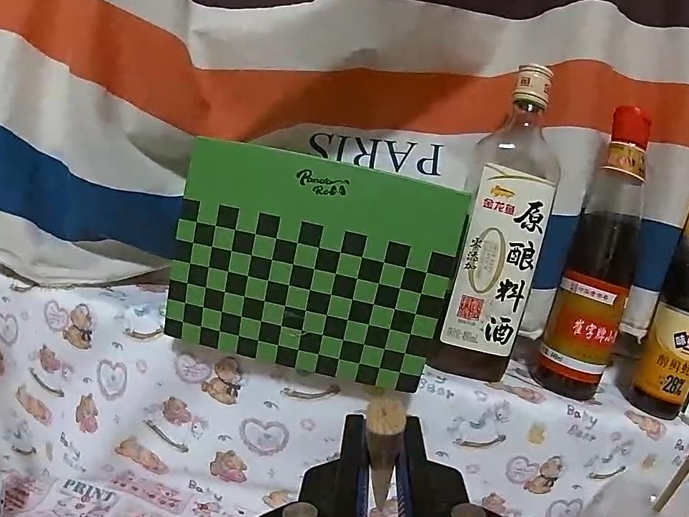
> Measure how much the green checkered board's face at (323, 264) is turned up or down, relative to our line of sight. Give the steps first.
Normal (right, down, forward): (-0.05, 0.14, -0.99)
Result: Down by 9°.
